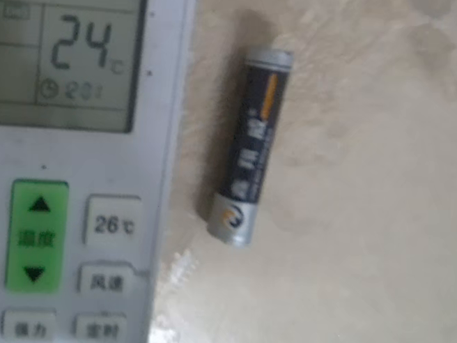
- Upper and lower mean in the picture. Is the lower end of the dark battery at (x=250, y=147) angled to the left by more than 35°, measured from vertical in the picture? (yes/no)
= no
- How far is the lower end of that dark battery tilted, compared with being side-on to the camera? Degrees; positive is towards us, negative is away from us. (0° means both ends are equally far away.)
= -9
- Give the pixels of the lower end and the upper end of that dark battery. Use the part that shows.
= (x=225, y=242) and (x=276, y=48)
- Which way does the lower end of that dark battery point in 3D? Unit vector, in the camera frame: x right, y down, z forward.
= [-0.25, 0.94, 0.21]
